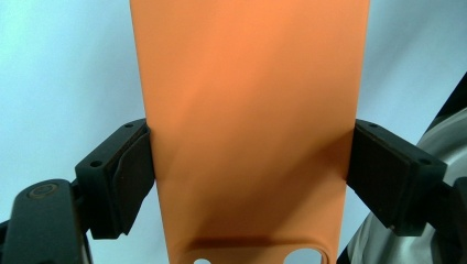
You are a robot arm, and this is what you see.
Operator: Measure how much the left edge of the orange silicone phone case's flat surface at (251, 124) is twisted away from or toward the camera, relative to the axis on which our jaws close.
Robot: 1 degree toward.
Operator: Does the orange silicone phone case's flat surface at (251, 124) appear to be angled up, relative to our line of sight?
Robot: No.
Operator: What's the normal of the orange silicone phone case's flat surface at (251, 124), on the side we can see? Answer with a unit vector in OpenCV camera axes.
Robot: [0.02, 0.28, -0.96]
